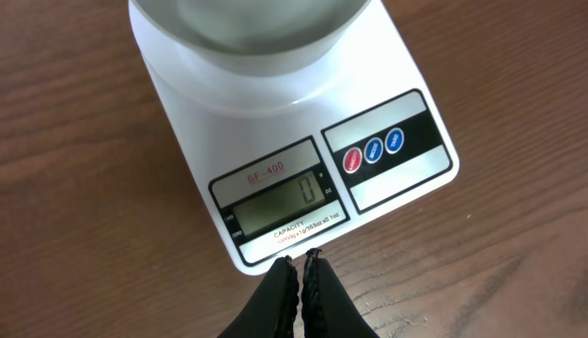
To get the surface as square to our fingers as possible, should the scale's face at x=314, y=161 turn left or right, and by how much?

Turn it 5° left

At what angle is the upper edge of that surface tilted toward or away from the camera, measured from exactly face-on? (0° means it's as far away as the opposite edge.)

4° away

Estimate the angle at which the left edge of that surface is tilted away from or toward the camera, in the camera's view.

7° toward

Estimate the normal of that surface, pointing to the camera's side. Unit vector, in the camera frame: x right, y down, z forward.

(0.05, -0.05, -1.00)

